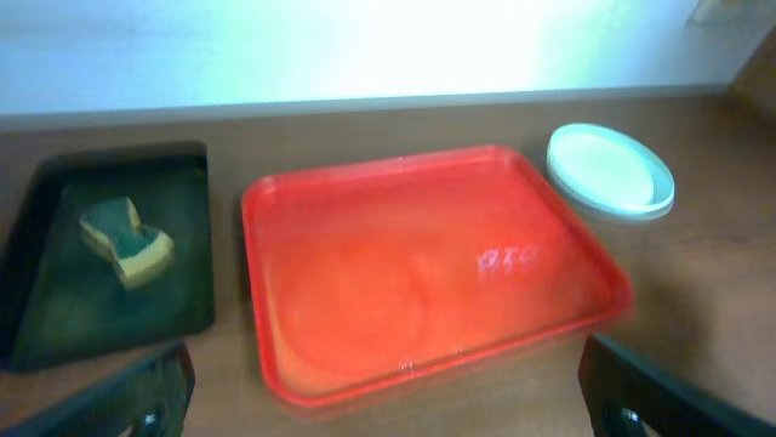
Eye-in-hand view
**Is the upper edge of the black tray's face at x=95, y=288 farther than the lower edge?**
Yes

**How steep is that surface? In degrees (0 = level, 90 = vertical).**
0 deg

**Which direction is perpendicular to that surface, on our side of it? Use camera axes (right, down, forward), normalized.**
(0.10, -0.69, -0.72)

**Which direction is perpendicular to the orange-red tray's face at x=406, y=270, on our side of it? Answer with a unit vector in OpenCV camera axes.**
(0.10, -0.68, -0.72)

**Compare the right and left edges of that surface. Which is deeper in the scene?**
Right

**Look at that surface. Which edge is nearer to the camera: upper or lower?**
Lower

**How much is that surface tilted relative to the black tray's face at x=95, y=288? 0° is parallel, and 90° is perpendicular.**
0 deg

